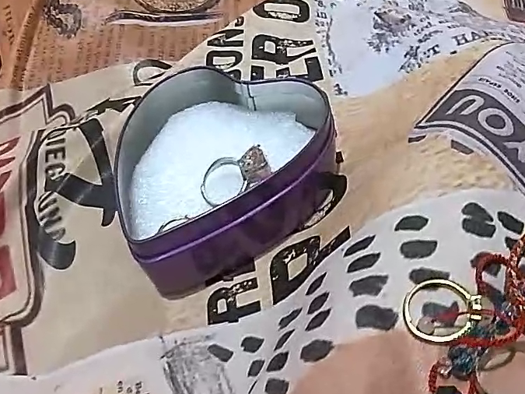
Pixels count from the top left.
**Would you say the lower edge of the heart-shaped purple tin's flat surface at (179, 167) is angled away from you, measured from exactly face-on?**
No.

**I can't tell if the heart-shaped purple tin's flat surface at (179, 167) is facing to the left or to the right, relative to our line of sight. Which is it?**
Left.

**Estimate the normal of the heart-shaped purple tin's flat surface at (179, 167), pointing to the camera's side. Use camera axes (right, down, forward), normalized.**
[-0.24, -0.68, -0.70]

